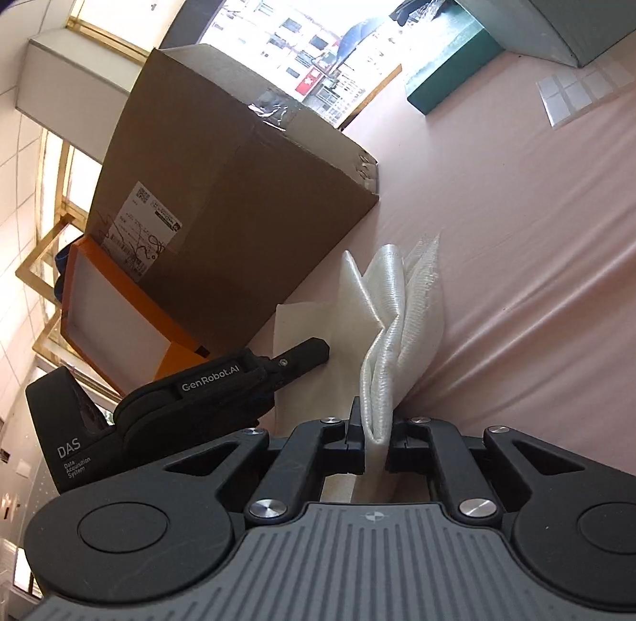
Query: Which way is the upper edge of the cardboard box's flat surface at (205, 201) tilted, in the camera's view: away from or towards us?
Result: Towards us
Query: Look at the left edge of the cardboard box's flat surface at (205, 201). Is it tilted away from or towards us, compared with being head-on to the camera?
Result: Away from us
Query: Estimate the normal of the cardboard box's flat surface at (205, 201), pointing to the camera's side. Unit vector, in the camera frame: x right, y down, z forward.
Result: x=-0.13, y=0.64, z=-0.76
